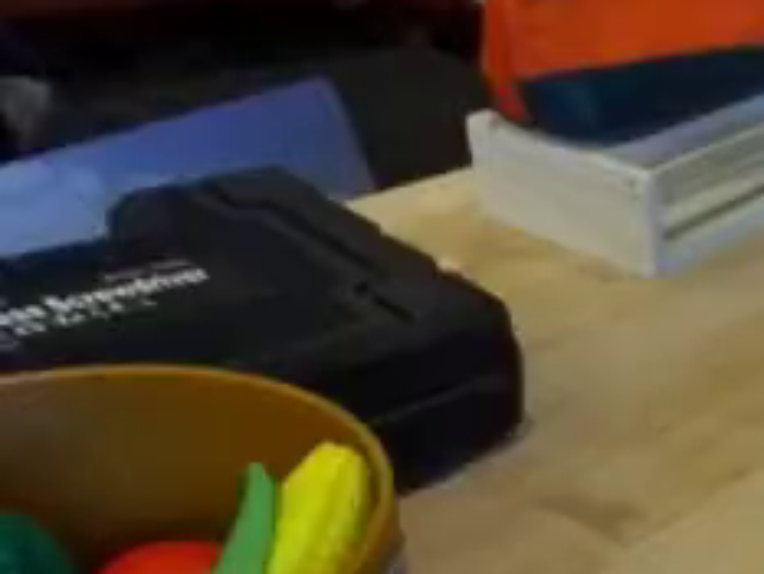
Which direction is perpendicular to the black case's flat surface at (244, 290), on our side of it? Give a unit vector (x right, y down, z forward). [-0.14, -0.89, -0.43]
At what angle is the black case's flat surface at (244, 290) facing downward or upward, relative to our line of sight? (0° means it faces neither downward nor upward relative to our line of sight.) upward by 64°
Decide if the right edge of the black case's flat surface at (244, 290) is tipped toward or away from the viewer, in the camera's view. toward the viewer
